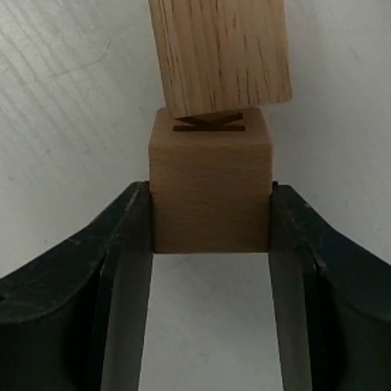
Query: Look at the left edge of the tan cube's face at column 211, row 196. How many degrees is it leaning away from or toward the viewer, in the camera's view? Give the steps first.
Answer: Normal (right, down, forward): (0.03, 0.41, -0.91)
Result: 3° toward
